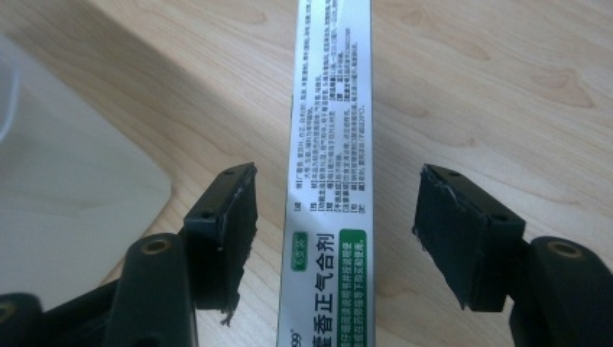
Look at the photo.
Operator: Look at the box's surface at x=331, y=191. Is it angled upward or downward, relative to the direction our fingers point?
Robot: upward
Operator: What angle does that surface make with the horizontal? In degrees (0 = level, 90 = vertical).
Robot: 0°
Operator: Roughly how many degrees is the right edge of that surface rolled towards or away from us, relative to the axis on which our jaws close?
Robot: 5° towards us
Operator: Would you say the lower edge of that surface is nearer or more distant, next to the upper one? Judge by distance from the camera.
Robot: nearer
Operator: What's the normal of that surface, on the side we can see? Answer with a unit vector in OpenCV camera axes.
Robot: (-0.08, -0.25, -0.96)
